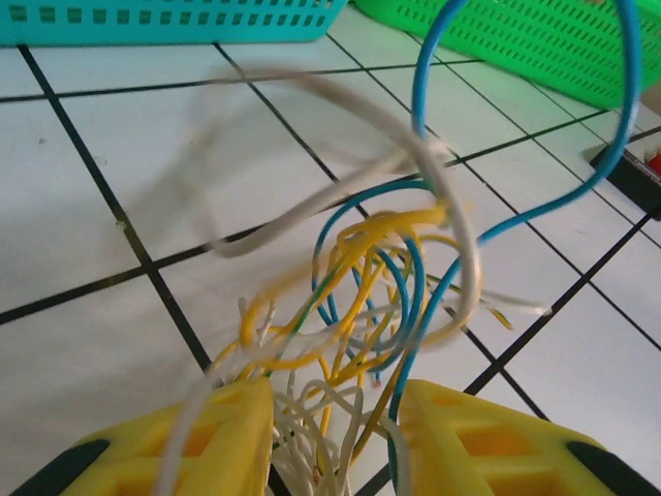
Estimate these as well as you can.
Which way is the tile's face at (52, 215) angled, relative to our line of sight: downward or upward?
upward

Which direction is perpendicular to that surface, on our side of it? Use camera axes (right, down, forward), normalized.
(0.33, -0.60, -0.73)

